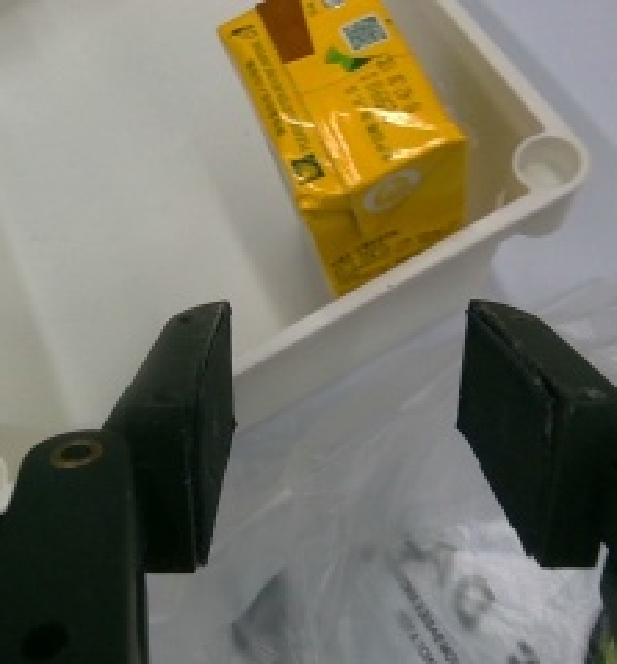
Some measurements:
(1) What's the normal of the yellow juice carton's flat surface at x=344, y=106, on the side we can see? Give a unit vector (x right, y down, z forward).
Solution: x=-0.15, y=-0.21, z=-0.97
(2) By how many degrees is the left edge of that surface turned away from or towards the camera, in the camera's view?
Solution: 7° away.
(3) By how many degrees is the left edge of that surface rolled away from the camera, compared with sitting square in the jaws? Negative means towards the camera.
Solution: 9
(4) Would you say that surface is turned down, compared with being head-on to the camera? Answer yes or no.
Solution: No.
